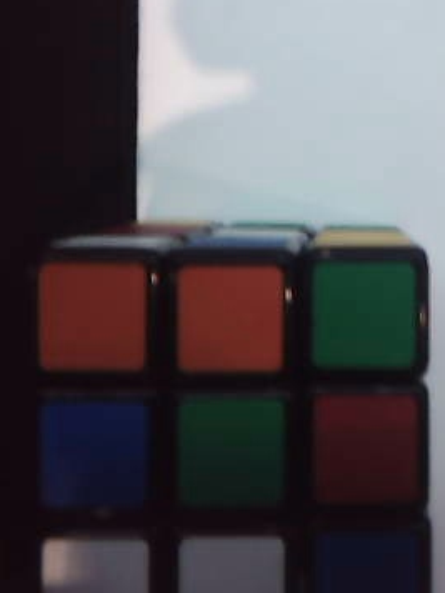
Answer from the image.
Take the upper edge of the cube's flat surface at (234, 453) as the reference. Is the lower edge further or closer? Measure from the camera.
further
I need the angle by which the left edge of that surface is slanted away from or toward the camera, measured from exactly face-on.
away by 8°
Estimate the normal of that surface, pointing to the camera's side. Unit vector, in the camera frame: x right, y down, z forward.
x=-0.15, y=0.17, z=-0.97
